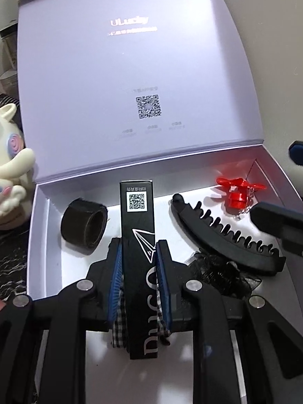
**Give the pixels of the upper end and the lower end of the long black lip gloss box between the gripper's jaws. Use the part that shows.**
(x=136, y=180) and (x=141, y=358)

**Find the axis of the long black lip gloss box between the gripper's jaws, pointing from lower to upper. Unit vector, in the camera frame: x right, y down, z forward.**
x=-0.04, y=-0.99, z=0.17

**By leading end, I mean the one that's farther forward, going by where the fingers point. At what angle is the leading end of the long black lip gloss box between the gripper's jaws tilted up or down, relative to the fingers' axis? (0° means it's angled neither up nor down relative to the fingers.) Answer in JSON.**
{"direction": "up", "degrees": 62}

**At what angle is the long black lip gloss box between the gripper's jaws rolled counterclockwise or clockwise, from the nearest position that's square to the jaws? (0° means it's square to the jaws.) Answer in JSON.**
{"direction": "counterclockwise", "degrees": 2}

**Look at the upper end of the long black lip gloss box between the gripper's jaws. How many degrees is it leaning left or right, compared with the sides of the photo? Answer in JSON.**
{"direction": "left", "degrees": 2}

